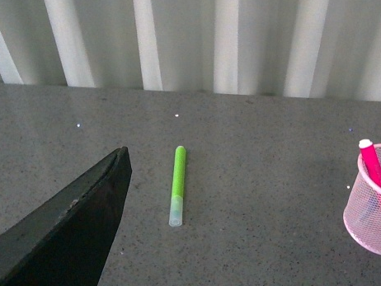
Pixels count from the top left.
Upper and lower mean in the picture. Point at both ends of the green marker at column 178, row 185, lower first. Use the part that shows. column 174, row 226 and column 180, row 146
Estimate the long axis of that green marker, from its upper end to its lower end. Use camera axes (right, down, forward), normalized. x=-0.02, y=0.68, z=-0.73
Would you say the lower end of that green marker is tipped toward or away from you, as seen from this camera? Toward.
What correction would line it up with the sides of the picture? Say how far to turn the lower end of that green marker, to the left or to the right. Turn it 4 degrees right.
